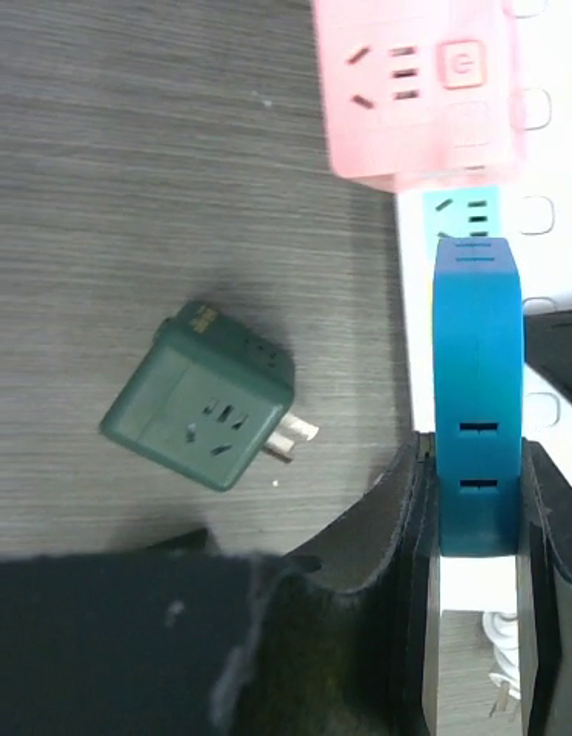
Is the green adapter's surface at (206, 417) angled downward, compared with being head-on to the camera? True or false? true
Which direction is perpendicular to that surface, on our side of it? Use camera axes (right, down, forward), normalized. [0.01, 0.28, -0.96]
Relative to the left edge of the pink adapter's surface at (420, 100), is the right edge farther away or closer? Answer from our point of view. closer
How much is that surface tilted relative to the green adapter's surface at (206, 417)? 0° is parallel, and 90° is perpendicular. 21 degrees
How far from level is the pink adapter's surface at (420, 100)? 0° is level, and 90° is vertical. 19 degrees
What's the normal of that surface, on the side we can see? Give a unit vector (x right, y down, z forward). [-0.35, 0.27, -0.90]
